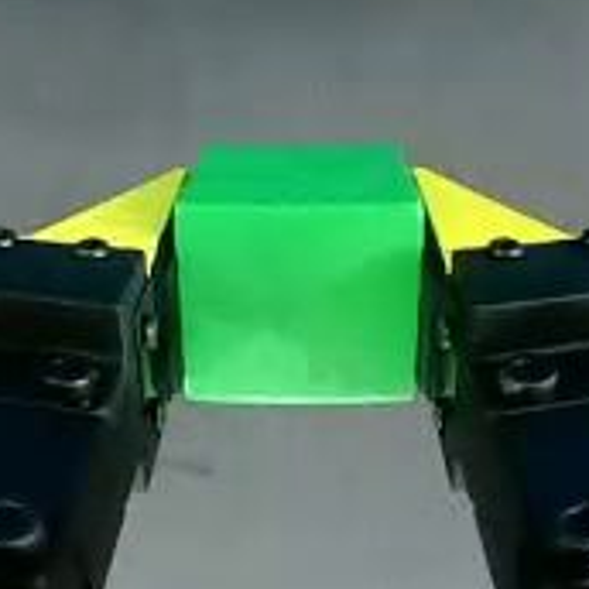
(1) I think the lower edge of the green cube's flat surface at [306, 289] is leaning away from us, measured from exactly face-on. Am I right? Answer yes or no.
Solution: yes
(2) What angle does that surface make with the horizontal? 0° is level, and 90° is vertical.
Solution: 6 degrees
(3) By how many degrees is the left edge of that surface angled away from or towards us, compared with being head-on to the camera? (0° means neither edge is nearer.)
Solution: 2 degrees away from us
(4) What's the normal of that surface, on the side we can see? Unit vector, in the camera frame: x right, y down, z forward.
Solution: [-0.04, 0.35, -0.94]
